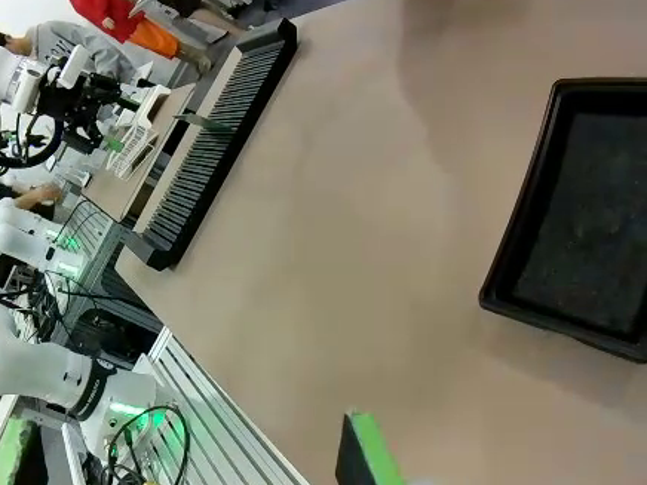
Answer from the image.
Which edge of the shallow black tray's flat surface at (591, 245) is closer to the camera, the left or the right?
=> right
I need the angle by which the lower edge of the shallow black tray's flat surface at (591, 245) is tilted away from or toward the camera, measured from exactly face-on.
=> 29 degrees toward
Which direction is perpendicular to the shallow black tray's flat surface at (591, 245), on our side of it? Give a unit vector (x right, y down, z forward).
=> [-0.69, -0.45, -0.56]
